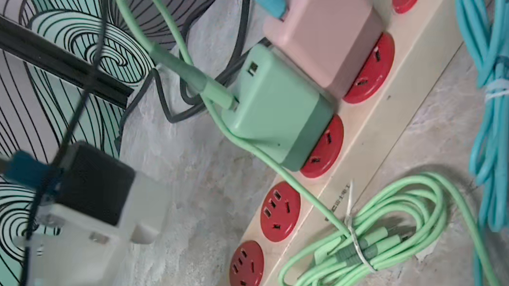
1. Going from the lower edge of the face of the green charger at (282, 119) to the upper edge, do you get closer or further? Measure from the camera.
closer
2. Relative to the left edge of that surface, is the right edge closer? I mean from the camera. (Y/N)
N
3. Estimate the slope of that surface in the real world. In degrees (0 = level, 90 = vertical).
84 deg
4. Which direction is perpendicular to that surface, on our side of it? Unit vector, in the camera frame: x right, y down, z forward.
x=0.24, y=0.40, z=-0.89
